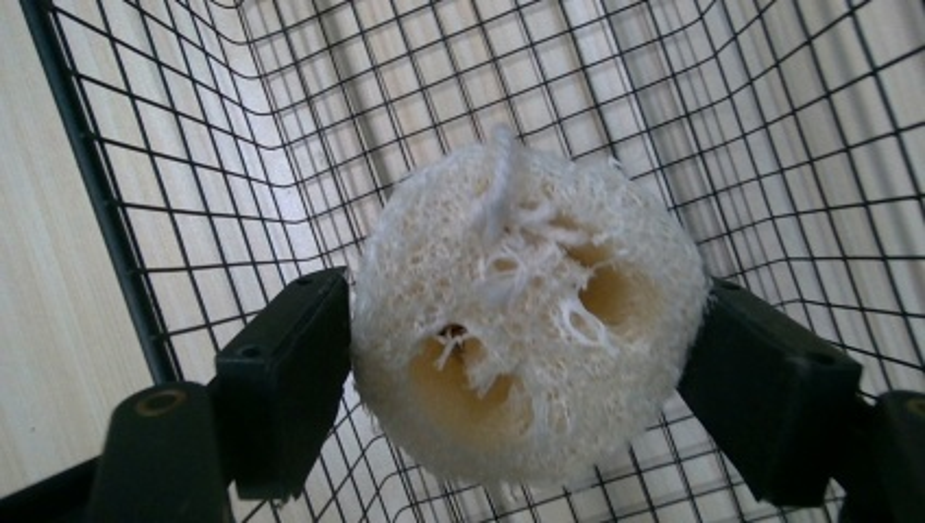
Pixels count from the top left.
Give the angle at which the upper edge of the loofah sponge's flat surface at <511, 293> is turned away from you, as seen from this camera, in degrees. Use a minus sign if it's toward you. -15
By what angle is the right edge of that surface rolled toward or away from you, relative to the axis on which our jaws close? 1° away
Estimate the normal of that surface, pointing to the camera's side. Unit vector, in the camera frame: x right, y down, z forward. (0.03, 0.19, -0.98)
